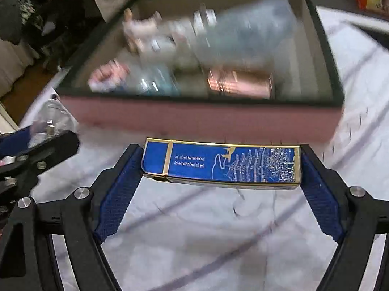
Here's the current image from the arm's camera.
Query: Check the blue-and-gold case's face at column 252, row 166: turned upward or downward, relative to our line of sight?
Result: Upward.
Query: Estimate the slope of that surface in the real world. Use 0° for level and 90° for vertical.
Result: 8 deg.
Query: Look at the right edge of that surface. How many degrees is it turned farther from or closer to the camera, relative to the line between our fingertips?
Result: 9 deg closer to the camera.
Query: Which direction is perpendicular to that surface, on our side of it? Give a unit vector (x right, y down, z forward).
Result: (-0.23, -0.34, -0.91)
